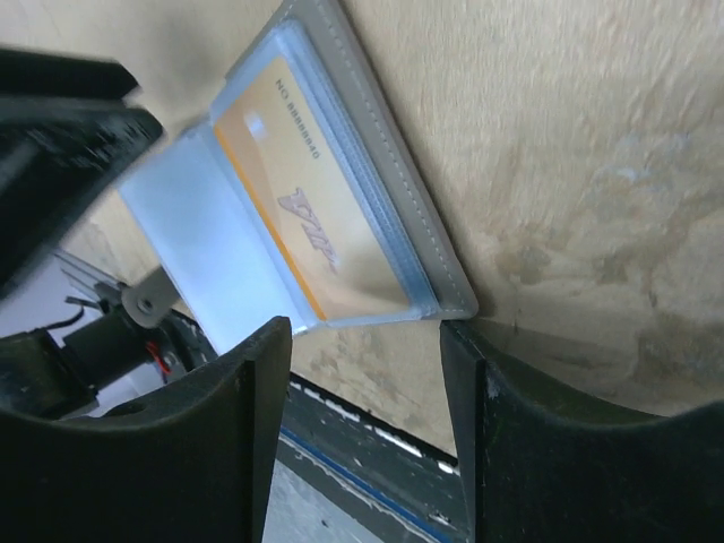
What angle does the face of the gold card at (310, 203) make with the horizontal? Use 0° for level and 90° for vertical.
4 degrees
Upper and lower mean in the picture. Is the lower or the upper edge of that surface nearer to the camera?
the upper edge
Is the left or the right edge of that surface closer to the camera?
the right edge
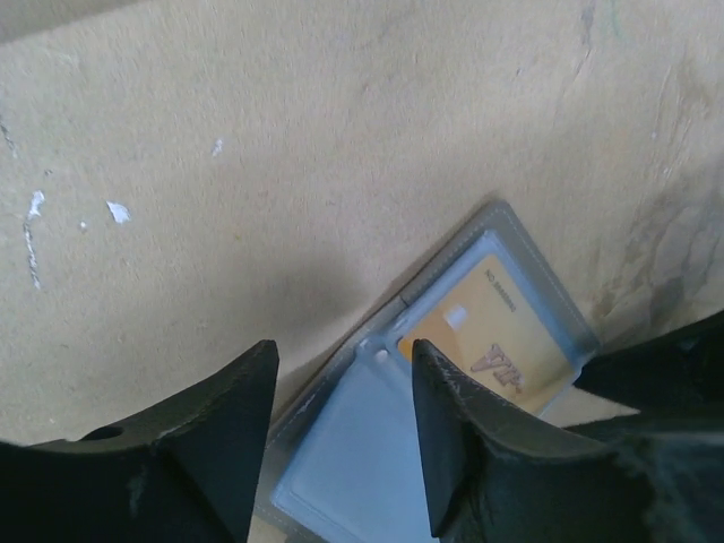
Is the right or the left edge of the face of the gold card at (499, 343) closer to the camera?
the left edge
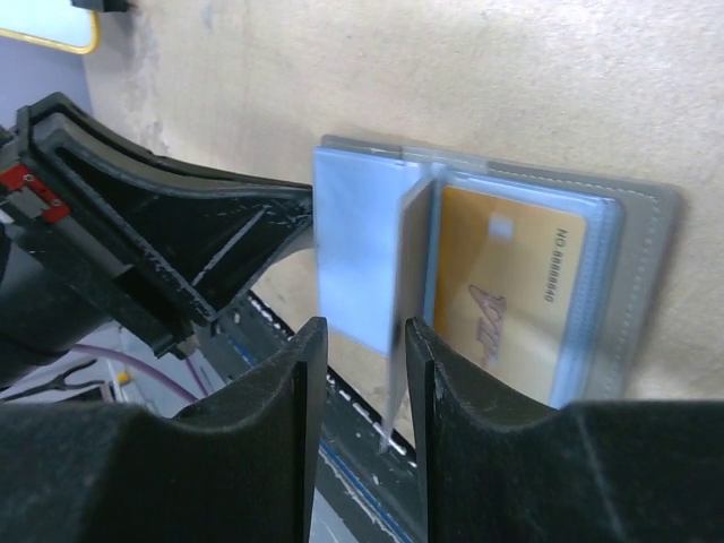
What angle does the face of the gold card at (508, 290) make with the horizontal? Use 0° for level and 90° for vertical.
3 degrees
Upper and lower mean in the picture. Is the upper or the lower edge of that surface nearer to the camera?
the upper edge
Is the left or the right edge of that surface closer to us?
the right edge
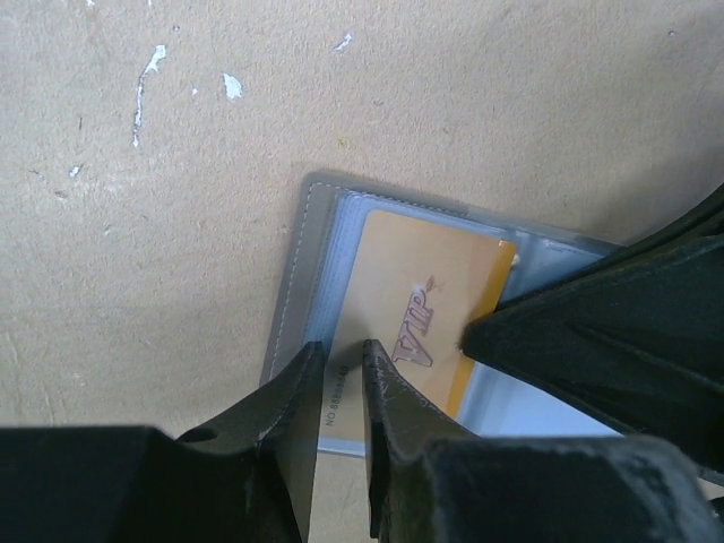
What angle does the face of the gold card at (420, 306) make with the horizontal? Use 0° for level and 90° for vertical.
6 degrees
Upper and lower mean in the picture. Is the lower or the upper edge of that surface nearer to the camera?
the upper edge
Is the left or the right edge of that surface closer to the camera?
the left edge
